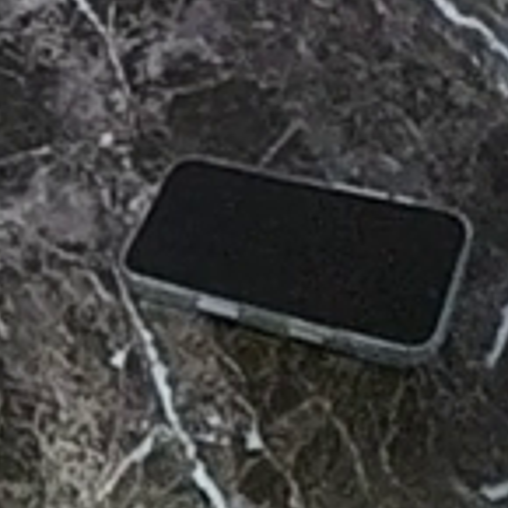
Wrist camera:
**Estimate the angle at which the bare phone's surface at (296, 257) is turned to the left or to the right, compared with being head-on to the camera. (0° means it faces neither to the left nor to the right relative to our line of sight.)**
right by 2 deg

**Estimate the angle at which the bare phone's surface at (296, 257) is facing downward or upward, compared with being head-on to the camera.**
up by 37 deg

